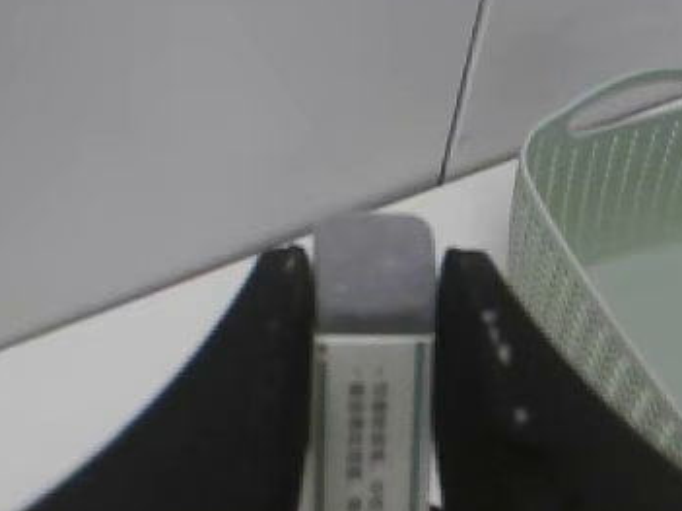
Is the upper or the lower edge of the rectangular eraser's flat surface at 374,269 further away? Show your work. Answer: Normal (right, down, forward): x=0.02, y=-0.59, z=-0.81
Result: Upper
